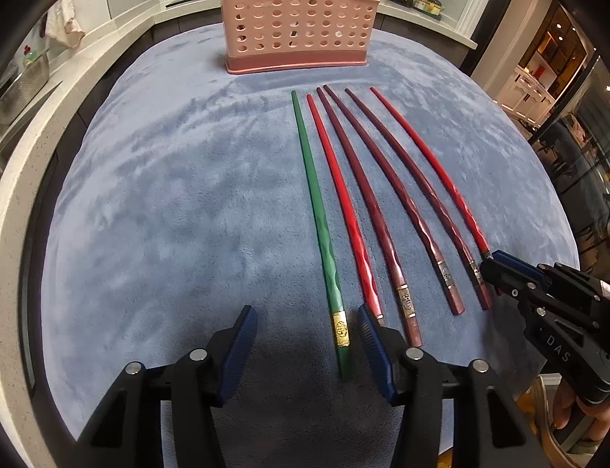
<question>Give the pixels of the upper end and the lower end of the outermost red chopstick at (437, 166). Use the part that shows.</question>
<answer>(370, 87) and (487, 256)</answer>
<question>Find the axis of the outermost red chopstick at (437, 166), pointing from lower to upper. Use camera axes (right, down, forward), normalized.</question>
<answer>[-0.36, -0.87, 0.34]</answer>
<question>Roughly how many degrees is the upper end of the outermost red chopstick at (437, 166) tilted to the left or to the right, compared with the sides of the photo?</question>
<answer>35 deg left</answer>
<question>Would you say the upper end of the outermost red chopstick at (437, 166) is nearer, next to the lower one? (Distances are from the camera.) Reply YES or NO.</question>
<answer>NO</answer>
